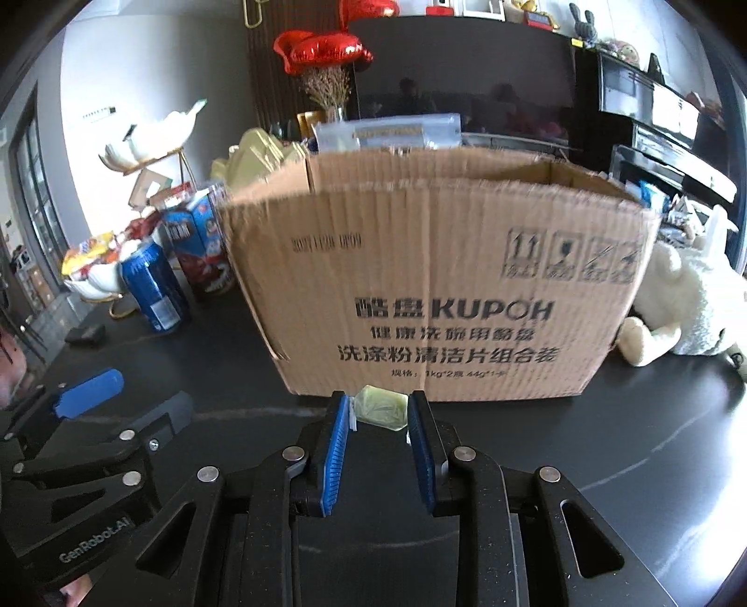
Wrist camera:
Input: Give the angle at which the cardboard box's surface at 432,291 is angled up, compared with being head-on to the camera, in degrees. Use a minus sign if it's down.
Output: -36
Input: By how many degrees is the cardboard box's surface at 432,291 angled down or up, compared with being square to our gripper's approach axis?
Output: 27 degrees down
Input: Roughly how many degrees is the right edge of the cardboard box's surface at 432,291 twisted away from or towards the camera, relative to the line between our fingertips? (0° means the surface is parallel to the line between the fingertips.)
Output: 6 degrees towards
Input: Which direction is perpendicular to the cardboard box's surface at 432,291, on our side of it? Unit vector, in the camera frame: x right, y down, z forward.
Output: (-0.11, 0.62, -0.78)
